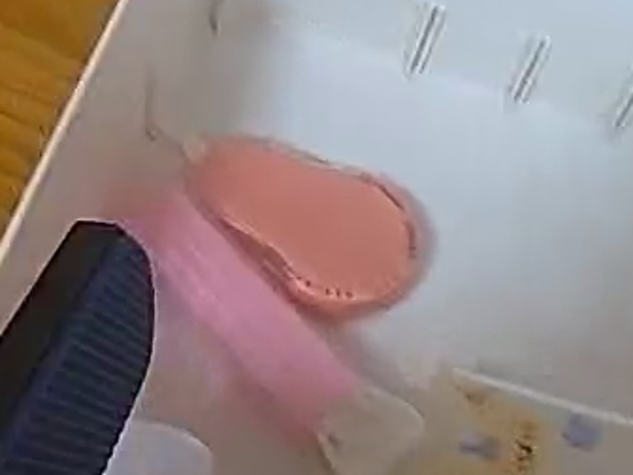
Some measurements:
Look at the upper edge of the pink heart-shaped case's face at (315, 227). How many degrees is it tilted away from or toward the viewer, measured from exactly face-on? 31° away from the viewer
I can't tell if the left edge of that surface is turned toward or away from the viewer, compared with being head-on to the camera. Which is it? toward the viewer
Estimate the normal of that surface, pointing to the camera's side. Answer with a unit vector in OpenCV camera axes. (0.22, -0.49, -0.84)
